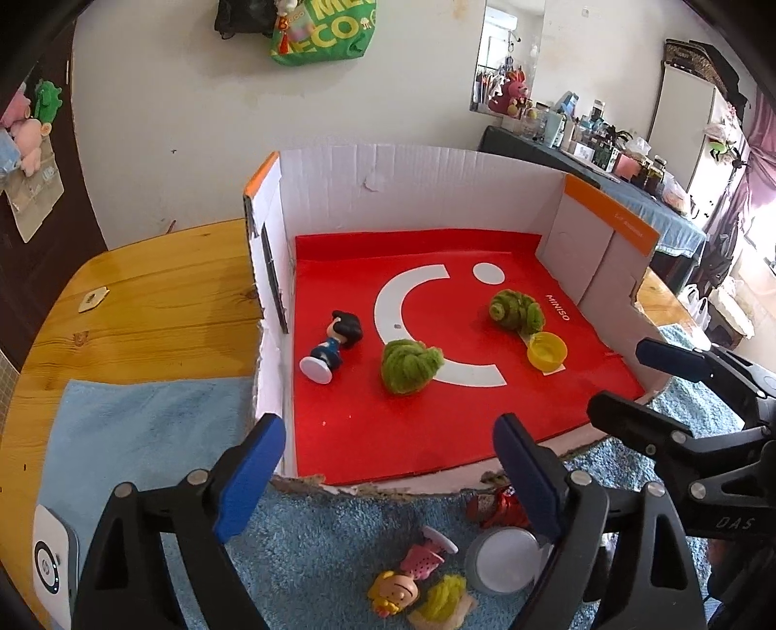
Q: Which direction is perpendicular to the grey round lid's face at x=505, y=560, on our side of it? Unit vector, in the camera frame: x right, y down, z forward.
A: [0.04, -0.72, -0.69]
